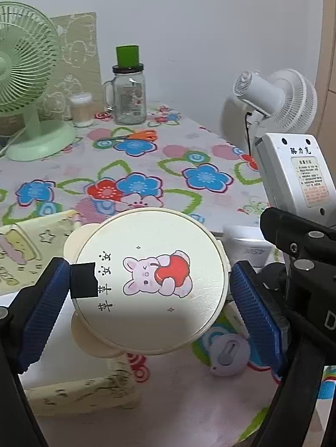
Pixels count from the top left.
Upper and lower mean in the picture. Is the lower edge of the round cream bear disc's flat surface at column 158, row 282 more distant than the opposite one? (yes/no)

no

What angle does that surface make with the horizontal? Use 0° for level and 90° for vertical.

17°

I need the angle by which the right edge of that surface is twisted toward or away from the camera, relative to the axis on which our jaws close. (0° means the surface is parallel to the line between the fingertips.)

toward the camera by 4°

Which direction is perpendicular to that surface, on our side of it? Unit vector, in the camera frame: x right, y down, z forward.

(0.01, -0.47, -0.88)

